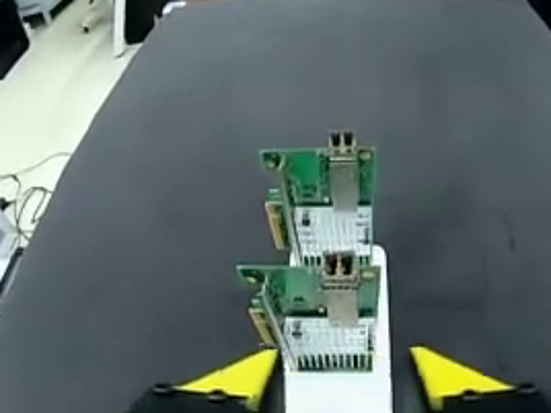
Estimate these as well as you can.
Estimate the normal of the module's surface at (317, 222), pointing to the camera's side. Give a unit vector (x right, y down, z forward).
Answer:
(-0.14, 0.73, -0.67)
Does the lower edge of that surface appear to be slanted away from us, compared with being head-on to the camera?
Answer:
Yep.
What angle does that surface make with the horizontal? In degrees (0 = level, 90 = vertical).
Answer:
86 degrees.
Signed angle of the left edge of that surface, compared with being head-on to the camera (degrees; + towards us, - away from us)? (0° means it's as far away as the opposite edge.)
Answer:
-7
